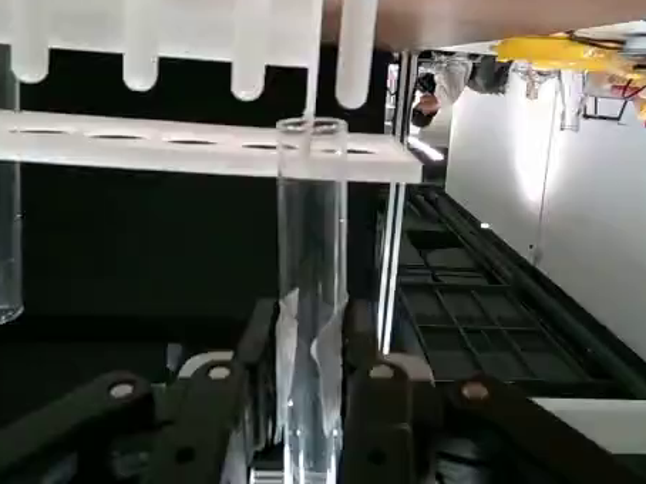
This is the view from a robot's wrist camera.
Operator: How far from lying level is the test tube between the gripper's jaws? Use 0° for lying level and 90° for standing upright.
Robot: 85 degrees
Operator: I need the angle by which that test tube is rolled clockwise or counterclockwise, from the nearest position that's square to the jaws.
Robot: Clockwise by 1 degree
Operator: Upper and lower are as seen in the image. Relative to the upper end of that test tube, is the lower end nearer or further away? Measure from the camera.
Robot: Further away
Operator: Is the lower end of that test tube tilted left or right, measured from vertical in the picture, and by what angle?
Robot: Left by 1 degree
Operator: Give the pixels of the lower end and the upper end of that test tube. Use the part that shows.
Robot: (309, 483) and (313, 118)
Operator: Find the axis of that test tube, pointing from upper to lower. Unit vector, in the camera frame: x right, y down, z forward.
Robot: x=-0.01, y=0.97, z=0.24
